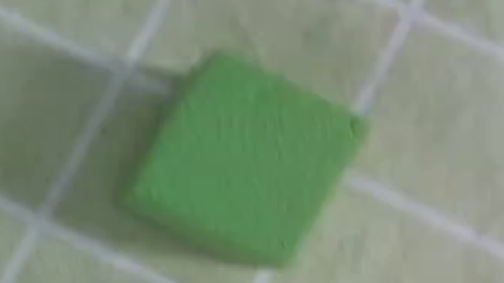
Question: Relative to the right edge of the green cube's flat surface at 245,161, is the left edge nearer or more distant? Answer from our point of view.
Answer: Nearer.

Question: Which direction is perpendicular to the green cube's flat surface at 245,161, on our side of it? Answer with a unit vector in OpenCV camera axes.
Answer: x=0.21, y=-0.13, z=-0.97

